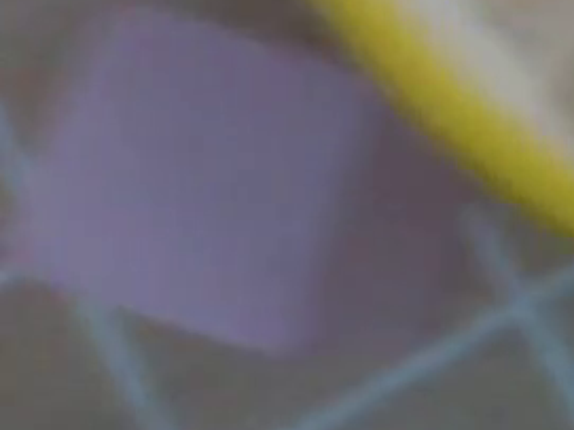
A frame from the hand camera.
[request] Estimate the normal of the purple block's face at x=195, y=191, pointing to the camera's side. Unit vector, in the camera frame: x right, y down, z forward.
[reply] x=-0.45, y=-0.09, z=-0.89
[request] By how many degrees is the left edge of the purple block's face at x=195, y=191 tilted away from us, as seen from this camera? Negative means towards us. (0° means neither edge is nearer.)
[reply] 29
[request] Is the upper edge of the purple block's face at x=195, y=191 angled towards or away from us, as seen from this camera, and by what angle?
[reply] 7° away
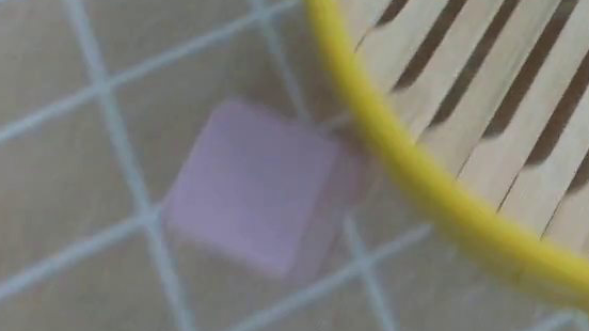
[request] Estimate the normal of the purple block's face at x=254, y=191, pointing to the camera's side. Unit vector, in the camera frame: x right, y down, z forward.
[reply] x=-0.21, y=-0.22, z=-0.95
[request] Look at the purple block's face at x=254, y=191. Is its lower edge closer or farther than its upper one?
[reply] closer
